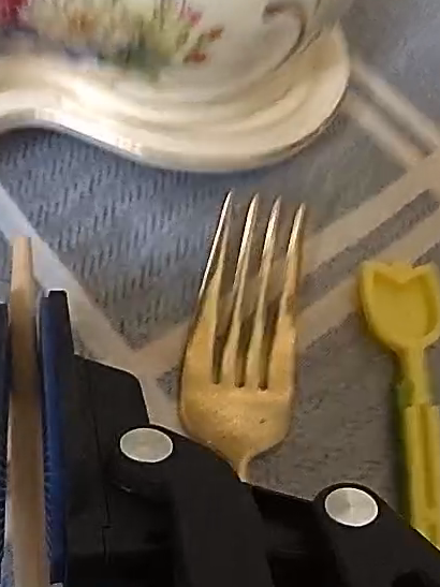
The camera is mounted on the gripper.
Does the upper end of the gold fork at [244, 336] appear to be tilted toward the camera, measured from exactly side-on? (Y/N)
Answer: N
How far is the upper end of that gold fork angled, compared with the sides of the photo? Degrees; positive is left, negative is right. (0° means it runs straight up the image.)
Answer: -8
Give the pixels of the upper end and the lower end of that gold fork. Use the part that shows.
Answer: [259, 194] and [221, 476]
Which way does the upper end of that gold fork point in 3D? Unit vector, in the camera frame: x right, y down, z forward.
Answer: x=0.12, y=-0.87, z=0.47
